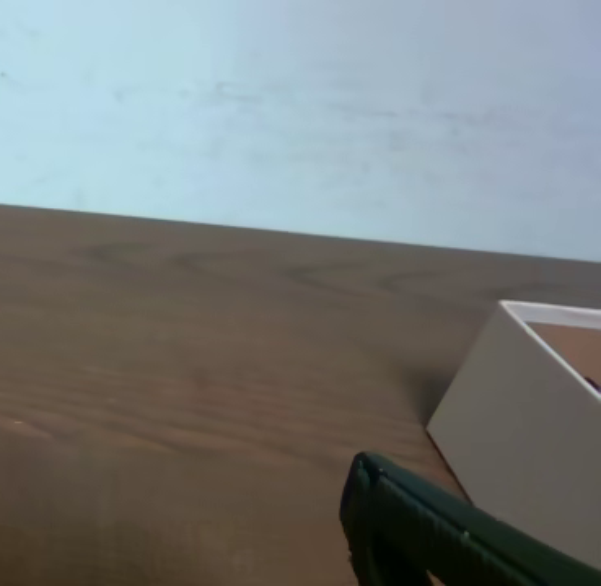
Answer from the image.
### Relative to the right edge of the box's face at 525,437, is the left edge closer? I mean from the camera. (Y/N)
N

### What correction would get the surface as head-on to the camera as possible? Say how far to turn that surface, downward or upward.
Turn it downward by 1°

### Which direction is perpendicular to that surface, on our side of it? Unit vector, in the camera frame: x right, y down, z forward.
x=-0.94, y=-0.07, z=-0.32

